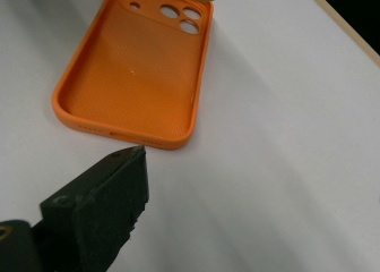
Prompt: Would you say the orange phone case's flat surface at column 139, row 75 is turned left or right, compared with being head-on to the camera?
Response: Right.

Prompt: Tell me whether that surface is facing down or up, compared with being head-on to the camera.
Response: Up.

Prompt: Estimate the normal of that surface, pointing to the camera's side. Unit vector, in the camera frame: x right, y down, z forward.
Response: x=0.24, y=-0.48, z=-0.84

